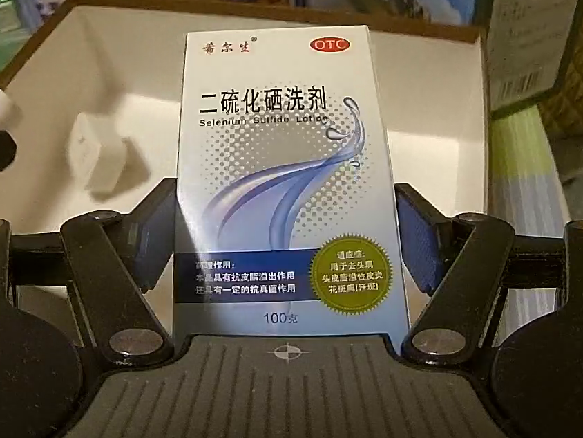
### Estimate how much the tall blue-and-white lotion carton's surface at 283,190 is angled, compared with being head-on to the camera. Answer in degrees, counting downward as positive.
-22

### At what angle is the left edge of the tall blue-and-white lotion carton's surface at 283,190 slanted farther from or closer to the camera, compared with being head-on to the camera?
1° farther

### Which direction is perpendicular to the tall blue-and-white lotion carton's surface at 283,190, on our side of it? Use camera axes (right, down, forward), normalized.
(-0.01, -0.33, -0.95)

